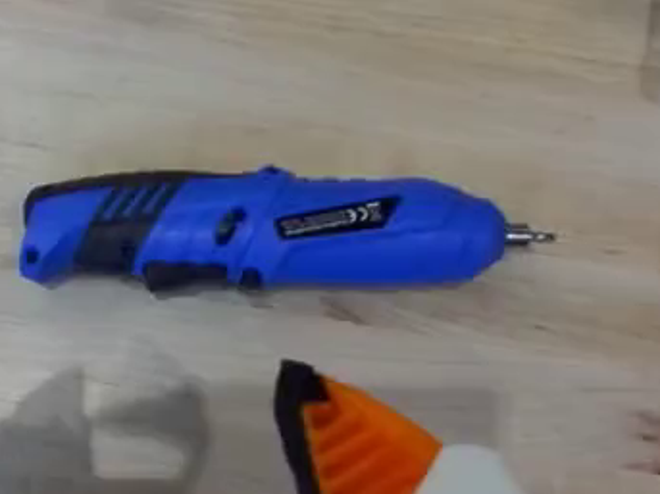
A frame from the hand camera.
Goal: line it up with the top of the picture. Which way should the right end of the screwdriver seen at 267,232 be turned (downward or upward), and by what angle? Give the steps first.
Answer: Ends: right 554,245; left 20,221
Result: turn it 3 degrees up
